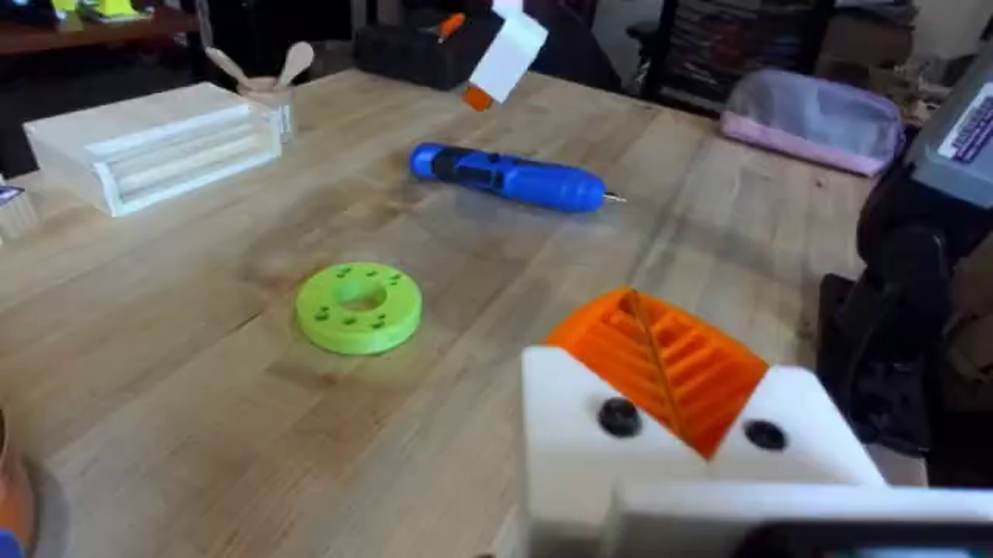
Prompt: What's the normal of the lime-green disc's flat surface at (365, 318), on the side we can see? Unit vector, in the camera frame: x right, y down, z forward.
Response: [0.11, -0.80, -0.59]

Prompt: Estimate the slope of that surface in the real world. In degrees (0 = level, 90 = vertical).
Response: 1°.

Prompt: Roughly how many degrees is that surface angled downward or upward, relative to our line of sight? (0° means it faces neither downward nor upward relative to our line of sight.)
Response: Upward by 49°.

